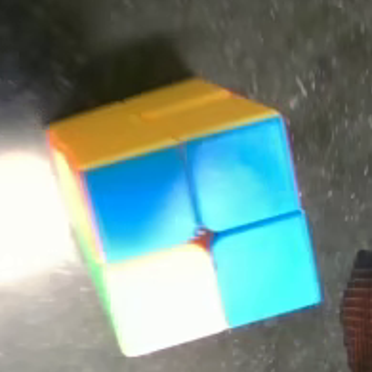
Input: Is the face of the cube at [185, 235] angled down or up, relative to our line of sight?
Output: down
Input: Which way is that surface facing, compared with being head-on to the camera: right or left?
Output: right
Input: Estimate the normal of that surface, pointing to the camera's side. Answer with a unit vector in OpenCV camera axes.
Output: x=0.32, y=0.28, z=-0.91
